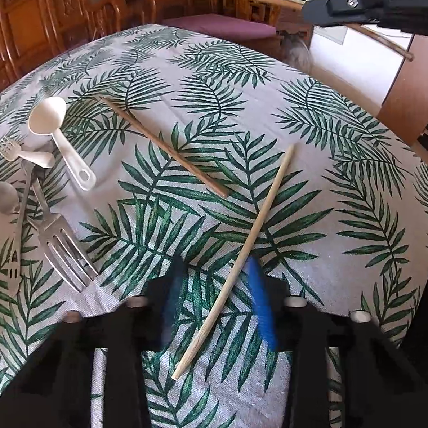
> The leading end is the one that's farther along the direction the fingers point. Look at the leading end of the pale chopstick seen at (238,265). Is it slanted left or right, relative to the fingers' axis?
right
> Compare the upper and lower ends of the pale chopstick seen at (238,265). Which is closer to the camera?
lower
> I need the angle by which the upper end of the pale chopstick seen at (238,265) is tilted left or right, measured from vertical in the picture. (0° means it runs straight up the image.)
right by 26 degrees
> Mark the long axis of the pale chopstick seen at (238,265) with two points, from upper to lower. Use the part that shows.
(292,144) and (175,380)
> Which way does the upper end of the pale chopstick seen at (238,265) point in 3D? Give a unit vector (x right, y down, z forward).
x=0.46, y=-0.77, z=0.45
